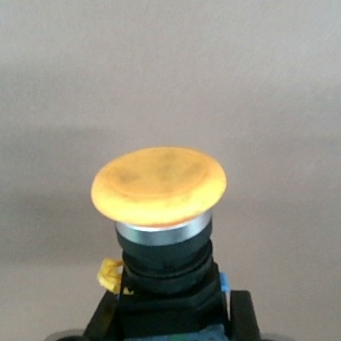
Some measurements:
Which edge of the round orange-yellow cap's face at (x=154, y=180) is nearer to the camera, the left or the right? the right edge
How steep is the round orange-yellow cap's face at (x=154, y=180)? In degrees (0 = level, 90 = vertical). 72 degrees
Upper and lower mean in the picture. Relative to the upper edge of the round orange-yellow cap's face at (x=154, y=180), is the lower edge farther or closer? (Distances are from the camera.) closer
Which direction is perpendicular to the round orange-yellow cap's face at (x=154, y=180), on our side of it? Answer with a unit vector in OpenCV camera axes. [-0.11, -0.85, -0.52]
